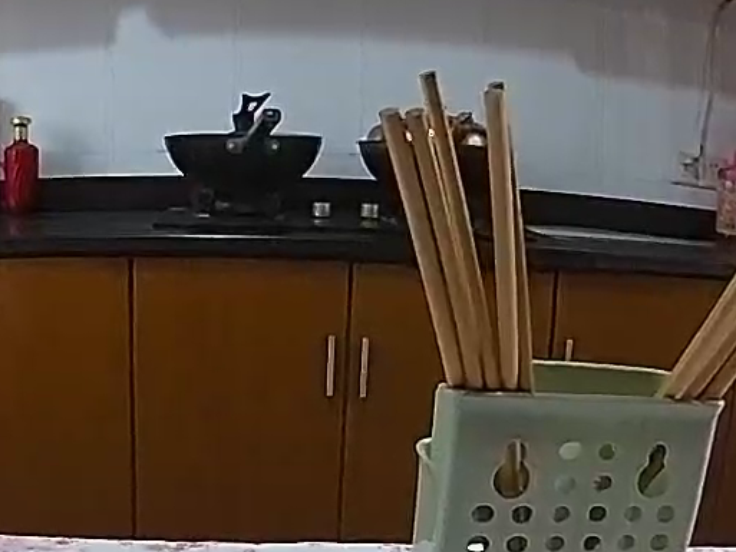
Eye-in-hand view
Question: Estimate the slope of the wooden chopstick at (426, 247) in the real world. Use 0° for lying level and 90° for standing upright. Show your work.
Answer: Ends: upper (388, 108); lower (459, 387)
Axis, lower to upper (right, down, forward): x=-0.24, y=-0.83, z=-0.51
Up: x=0.06, y=-0.99, z=-0.10
Result: 59°

